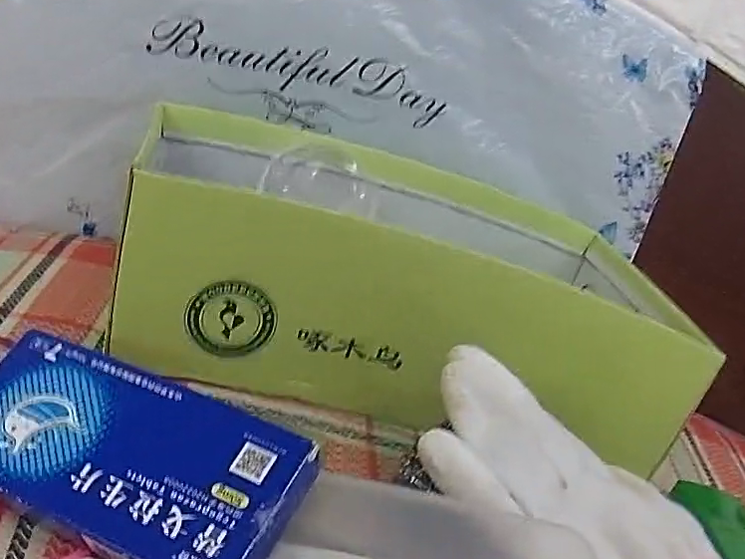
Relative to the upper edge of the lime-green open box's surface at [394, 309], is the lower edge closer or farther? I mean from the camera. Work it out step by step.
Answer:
Normal (right, down, forward): x=0.16, y=0.42, z=-0.89
Result: Farther
